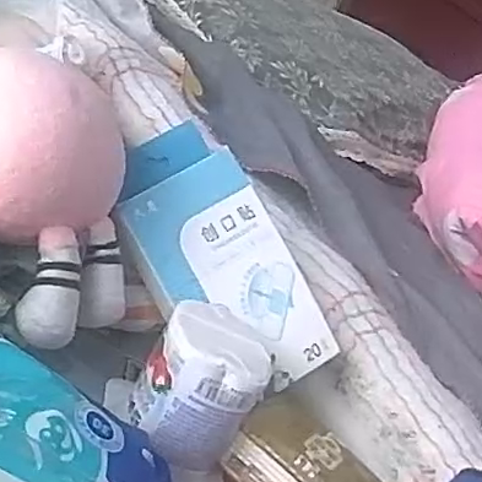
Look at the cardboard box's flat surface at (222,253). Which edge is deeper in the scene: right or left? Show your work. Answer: Normal (right, down, forward): x=0.36, y=-0.30, z=-0.88
Result: Right
